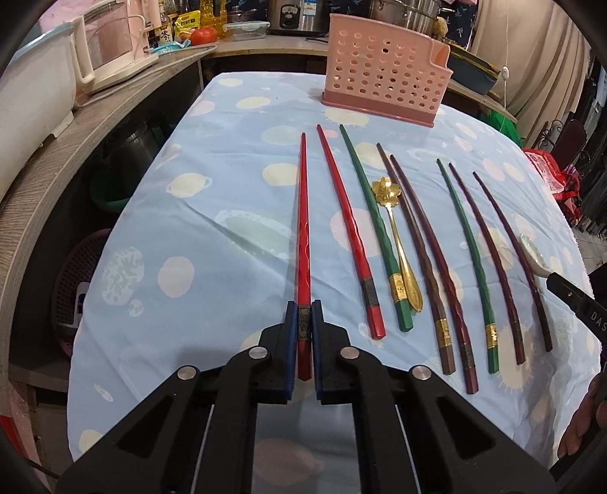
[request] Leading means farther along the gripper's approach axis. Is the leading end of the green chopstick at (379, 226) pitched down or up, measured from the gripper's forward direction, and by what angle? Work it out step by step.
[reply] Ends: upper (340, 125); lower (407, 331)
Axis, lower to upper (right, down, forward): (-0.08, -0.85, 0.53)
Fingers: (-0.01, -0.27, 0.96)
Result: 43° up.
